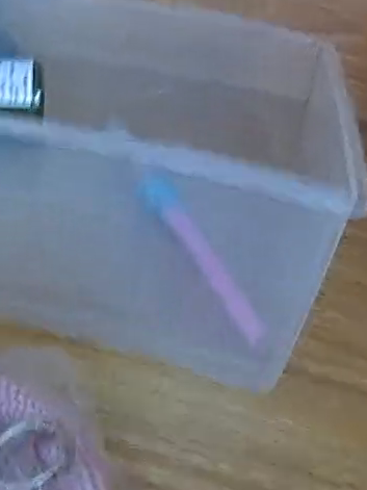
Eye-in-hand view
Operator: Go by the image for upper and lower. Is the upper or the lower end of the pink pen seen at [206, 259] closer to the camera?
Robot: Upper.
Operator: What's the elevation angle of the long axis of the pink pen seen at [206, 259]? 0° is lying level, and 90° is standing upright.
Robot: 49 degrees.
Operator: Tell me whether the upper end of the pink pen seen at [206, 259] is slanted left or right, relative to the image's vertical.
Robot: Left.
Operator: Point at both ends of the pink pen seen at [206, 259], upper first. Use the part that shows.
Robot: [147, 178] and [261, 342]
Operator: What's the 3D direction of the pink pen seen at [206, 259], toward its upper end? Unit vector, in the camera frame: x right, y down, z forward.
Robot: x=-0.53, y=-0.74, z=-0.42
